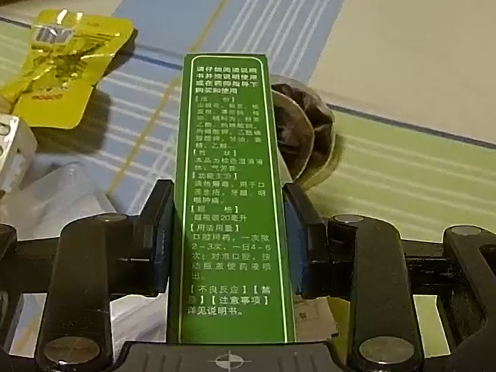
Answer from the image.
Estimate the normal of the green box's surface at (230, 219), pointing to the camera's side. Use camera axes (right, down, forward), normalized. x=0.04, y=-0.59, z=-0.81
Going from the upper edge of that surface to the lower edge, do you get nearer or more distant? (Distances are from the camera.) Nearer.
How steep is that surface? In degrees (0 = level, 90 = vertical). 12 deg.
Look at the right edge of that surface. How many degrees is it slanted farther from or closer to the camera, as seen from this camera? 1 deg farther.
